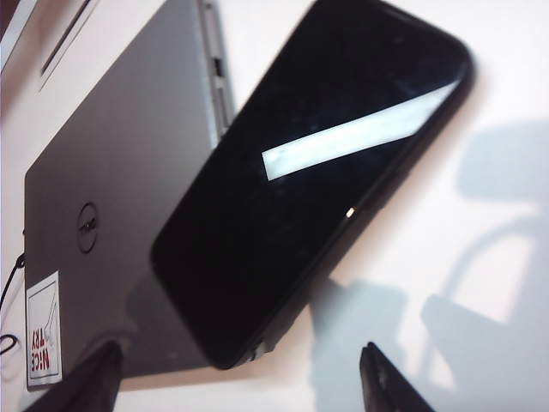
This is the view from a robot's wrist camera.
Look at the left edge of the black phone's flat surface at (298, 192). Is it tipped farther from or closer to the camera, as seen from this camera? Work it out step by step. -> Normal (right, down, forward): [-0.58, -0.16, -0.80]
Result: farther
